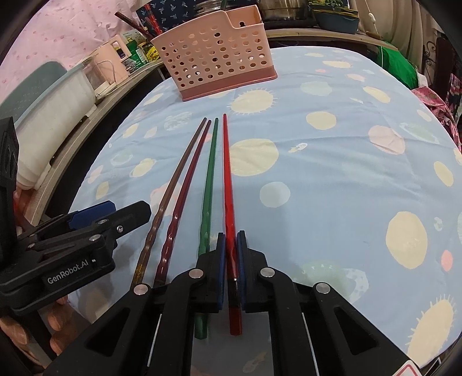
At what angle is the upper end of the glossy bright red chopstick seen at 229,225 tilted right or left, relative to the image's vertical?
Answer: 3 degrees left.
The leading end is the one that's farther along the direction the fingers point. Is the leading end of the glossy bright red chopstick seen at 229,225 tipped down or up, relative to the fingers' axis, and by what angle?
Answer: 39 degrees up.
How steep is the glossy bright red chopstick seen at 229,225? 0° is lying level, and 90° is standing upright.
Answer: 2 degrees.
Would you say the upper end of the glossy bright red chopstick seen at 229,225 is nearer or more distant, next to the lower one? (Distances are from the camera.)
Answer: More distant.
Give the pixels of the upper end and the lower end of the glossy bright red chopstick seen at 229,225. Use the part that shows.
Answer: 225,114 and 235,335
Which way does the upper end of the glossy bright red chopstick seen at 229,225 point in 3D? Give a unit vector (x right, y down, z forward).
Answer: (-0.05, -0.78, 0.62)
